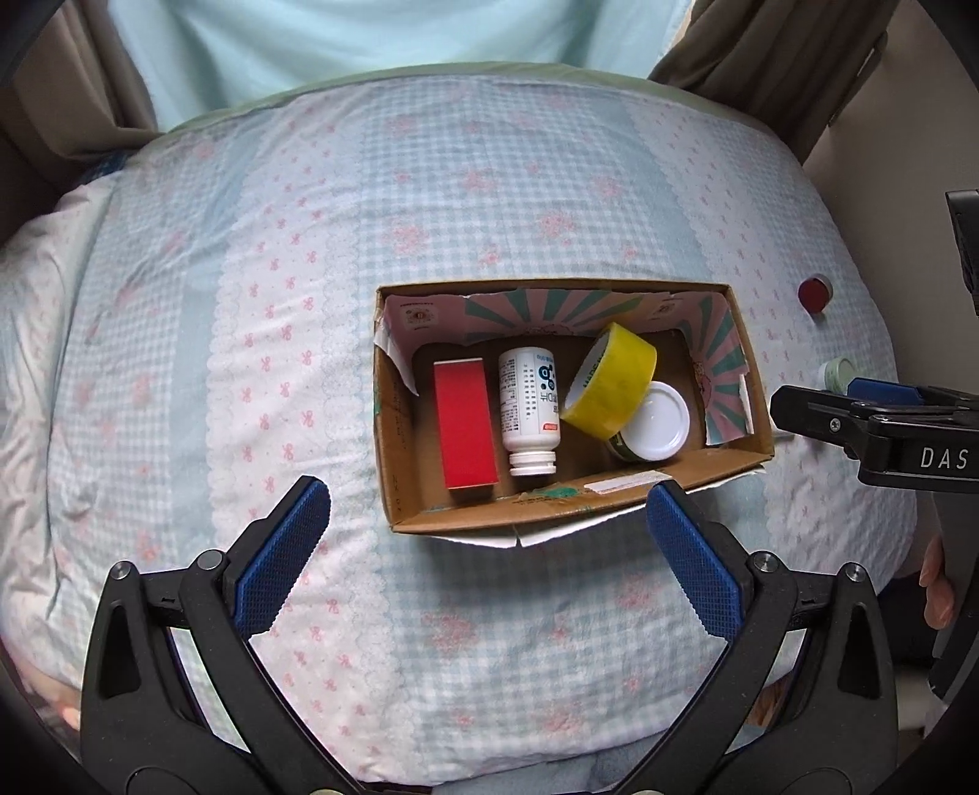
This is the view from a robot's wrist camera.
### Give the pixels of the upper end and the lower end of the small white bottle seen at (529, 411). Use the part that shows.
(525, 347) and (533, 475)

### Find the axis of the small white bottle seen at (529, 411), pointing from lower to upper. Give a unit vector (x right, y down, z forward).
(-0.04, -0.99, 0.16)

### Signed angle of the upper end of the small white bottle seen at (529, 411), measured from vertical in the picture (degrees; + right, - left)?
-3

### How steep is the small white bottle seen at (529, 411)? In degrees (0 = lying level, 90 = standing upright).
3°

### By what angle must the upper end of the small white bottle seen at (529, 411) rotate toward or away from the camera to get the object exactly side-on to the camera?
Turn it toward the camera by 7°

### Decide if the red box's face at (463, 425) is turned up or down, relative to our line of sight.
Up

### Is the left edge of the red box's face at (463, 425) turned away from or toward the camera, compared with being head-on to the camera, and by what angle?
0°

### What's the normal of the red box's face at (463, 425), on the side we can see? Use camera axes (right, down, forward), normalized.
(0.07, -0.23, -0.97)

